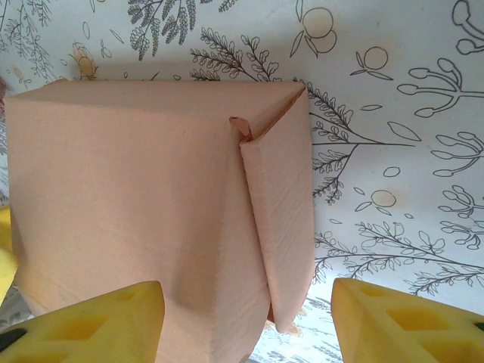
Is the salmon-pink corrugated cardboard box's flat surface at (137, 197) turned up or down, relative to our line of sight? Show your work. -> Normal (right, down, forward): (-0.55, 0.18, -0.82)
Result: Down
